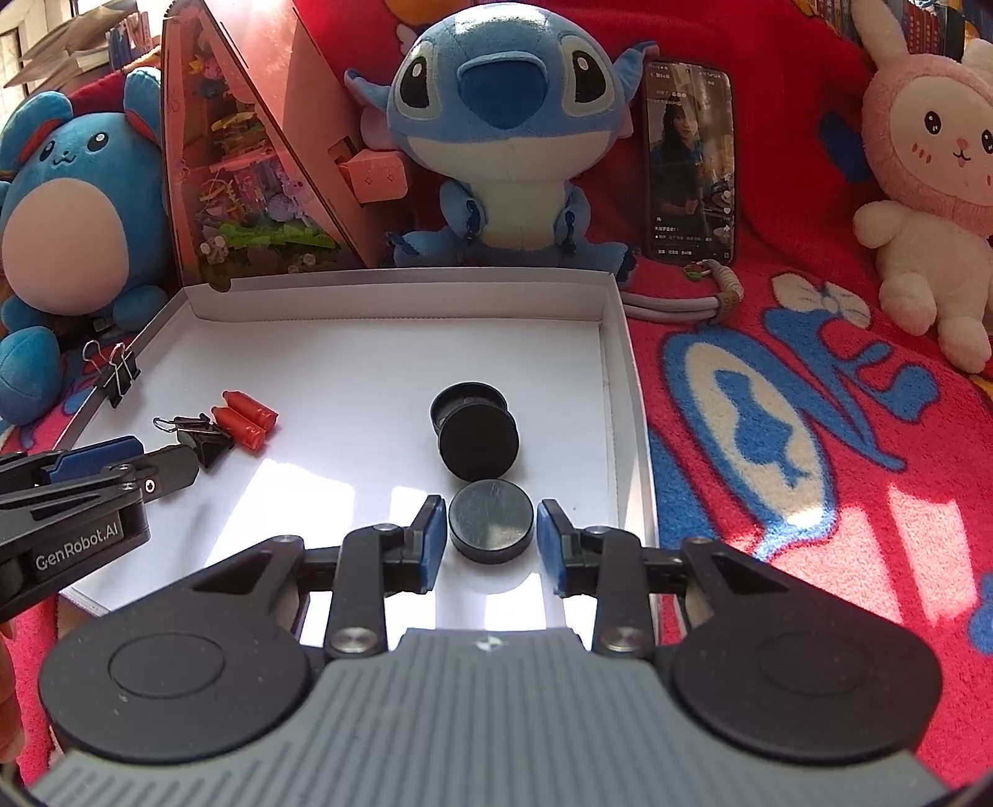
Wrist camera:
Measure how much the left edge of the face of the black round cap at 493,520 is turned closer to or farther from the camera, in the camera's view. Farther from the camera by 3°.
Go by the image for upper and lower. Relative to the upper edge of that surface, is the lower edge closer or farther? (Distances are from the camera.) Closer.
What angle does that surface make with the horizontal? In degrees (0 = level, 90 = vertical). 1°.
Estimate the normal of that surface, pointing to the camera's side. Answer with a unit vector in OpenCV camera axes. x=-0.04, y=-0.67, z=-0.74
